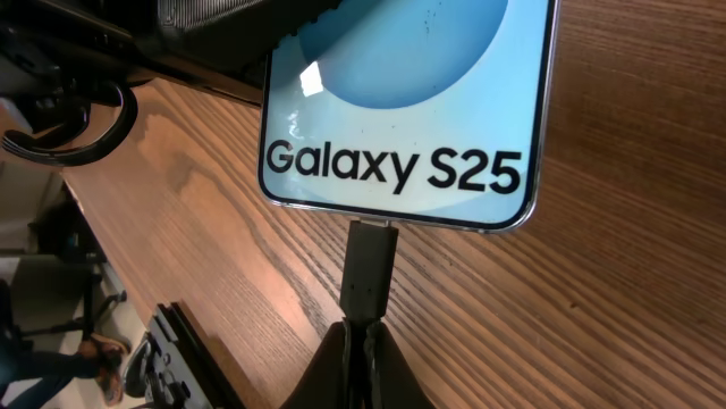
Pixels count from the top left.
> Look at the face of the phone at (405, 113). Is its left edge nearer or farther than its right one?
farther
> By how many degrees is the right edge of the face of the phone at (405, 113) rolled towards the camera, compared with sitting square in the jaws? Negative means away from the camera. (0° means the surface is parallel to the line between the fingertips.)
24
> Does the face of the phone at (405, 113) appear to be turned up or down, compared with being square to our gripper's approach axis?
up
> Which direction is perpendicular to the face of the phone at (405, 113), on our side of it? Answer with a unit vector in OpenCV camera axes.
[-0.40, 0.01, -0.92]
